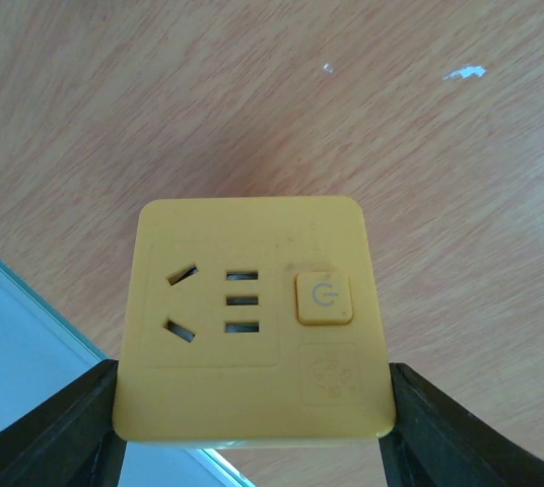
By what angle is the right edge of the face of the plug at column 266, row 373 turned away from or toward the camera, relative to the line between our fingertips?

toward by 1°

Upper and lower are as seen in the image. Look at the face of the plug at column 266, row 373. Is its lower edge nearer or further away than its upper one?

nearer

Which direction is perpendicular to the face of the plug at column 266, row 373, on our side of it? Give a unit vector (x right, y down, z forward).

x=0.02, y=-0.45, z=-0.90

